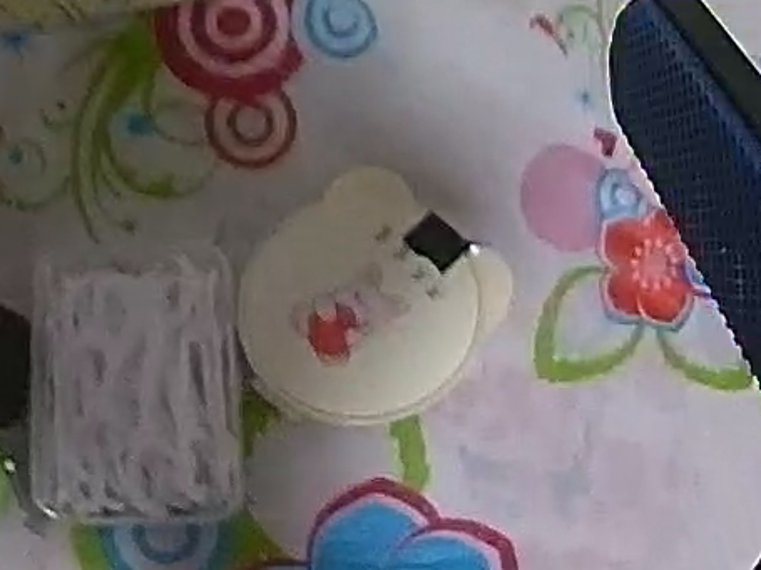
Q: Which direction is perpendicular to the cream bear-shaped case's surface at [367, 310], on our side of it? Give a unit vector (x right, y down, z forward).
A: (0.10, -0.22, -0.97)
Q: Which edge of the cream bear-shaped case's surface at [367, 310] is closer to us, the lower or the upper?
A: the lower edge
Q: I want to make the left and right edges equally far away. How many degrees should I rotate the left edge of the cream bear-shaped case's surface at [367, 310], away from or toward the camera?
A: turn it 5° away from the camera
